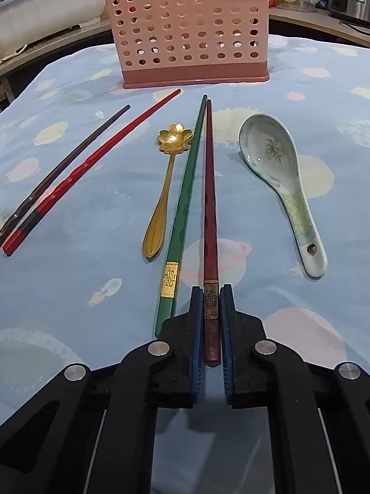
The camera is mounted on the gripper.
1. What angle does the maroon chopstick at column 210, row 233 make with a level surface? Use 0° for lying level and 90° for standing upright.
2°
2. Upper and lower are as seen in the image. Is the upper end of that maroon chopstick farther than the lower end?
yes
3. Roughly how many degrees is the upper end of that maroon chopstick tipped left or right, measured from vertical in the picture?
1° left
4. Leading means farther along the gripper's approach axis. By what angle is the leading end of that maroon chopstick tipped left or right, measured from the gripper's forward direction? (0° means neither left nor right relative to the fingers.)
1° left
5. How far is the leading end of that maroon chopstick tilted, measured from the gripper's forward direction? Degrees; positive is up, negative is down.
35
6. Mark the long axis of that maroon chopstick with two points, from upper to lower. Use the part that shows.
column 208, row 99 and column 212, row 366
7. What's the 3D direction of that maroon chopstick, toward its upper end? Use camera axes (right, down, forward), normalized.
x=0.05, y=-0.80, z=0.59
